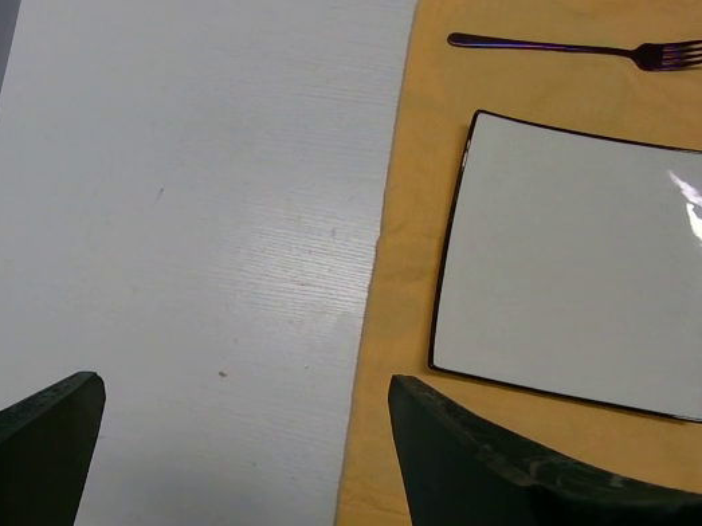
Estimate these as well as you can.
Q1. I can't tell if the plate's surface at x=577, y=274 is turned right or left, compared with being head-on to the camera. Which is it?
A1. Right.

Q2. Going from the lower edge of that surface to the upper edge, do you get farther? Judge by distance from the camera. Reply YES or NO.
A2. YES

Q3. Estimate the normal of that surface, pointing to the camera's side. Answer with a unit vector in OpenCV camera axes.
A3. x=0.11, y=-0.19, z=-0.98

